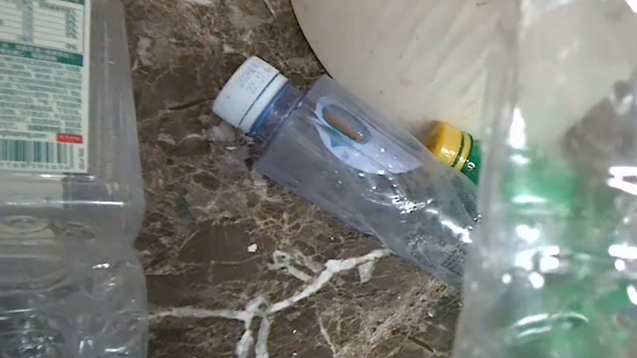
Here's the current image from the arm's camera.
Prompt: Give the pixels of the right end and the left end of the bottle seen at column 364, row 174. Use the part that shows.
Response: column 480, row 249 and column 225, row 84

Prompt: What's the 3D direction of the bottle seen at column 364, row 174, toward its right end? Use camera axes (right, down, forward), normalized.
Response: (0.83, 0.55, 0.02)

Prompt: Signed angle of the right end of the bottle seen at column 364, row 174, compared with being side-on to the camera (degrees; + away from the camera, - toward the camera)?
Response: 4

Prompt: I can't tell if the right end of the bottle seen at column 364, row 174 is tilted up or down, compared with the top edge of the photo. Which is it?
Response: down

